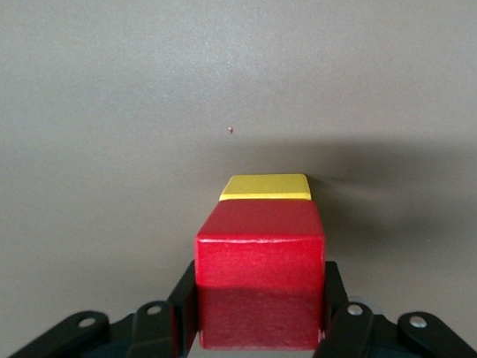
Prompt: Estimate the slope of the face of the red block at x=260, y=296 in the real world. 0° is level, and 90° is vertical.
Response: 5 deg

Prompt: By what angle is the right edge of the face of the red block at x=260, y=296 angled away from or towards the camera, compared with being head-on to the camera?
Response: Towards the camera by 5 deg

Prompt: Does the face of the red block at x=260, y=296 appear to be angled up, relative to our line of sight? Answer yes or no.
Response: No

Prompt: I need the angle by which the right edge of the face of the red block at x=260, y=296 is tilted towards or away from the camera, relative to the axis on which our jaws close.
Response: Towards the camera by 1 deg

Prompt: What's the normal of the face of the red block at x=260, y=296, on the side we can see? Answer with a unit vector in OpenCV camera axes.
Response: [-0.14, 0.16, -0.98]

